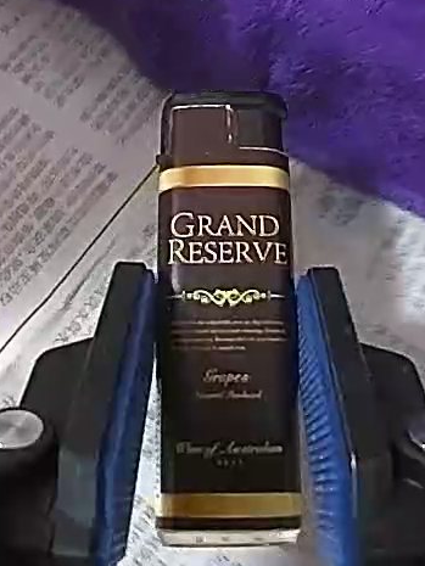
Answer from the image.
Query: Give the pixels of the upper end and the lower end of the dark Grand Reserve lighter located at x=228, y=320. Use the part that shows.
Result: x=227, y=93 and x=228, y=545
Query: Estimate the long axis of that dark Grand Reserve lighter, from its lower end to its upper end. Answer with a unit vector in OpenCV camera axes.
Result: [0.00, -0.97, 0.25]
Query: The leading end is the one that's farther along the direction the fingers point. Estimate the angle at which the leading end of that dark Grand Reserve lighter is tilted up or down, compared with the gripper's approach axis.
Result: 47 degrees up
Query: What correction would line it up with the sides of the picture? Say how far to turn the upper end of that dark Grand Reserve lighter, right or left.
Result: 0 degrees
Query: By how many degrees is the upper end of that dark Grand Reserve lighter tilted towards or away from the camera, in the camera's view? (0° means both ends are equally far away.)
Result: 13 degrees away
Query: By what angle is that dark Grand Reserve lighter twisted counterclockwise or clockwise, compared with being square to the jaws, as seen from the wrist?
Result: 0 degrees
